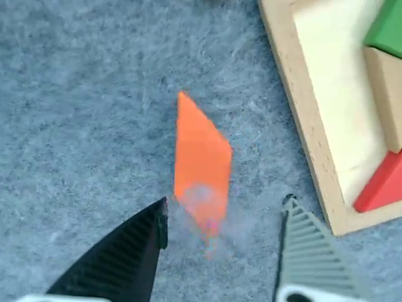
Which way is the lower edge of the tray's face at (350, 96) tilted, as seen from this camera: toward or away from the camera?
away
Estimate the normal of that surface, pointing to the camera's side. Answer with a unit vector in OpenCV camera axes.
x=0.02, y=0.34, z=-0.94
